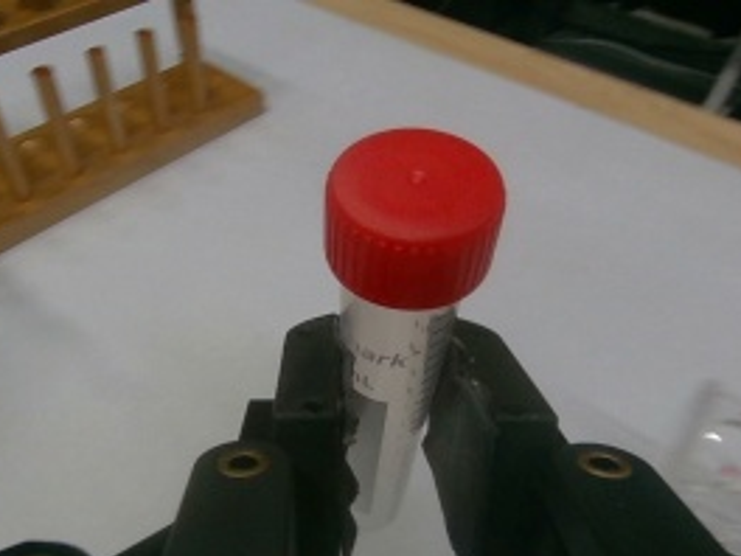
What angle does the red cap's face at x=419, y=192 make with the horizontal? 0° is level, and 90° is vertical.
7°.
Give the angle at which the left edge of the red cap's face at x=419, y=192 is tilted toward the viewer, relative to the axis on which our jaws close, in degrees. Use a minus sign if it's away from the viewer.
-1
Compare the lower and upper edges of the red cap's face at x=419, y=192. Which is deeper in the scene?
The upper edge.
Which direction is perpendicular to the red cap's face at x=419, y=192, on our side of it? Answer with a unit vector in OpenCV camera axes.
(0.04, -0.62, -0.78)
